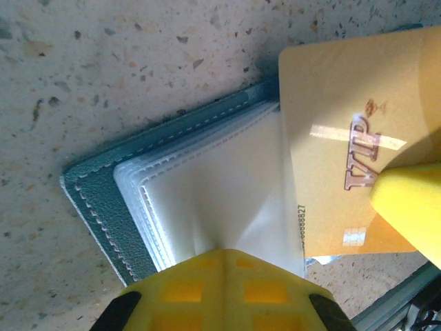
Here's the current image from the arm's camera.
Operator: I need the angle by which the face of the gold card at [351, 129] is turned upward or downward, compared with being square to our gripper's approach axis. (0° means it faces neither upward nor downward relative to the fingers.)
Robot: Downward by 1°
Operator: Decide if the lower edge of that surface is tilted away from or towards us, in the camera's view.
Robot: Away from us
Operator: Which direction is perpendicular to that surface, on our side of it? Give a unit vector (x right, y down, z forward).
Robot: [-0.07, 0.47, -0.88]
